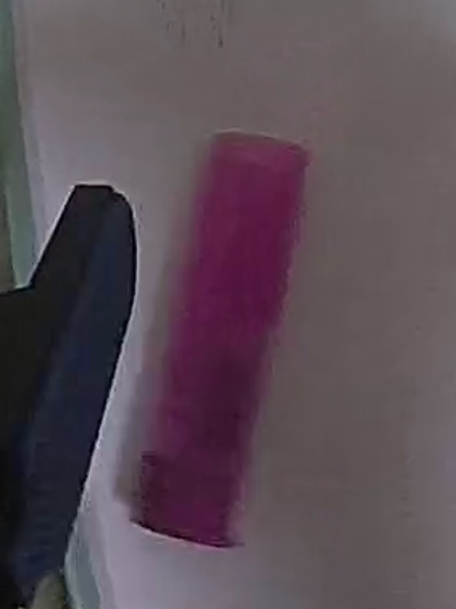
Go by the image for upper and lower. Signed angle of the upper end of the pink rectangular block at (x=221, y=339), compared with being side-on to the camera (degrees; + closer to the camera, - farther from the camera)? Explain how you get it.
Ends: upper (x=268, y=137); lower (x=175, y=539)
Axis, lower to upper (right, down, forward): (0.22, -0.96, 0.16)
Result: -7
